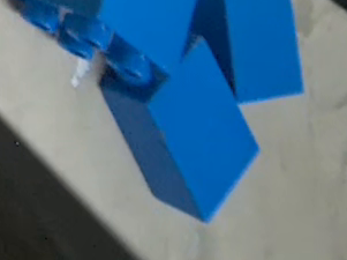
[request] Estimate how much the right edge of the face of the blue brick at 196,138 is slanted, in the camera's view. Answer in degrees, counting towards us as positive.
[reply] -53
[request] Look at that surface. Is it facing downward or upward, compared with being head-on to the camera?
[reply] down
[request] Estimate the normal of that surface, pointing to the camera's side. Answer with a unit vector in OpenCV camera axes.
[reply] x=0.77, y=0.22, z=-0.60
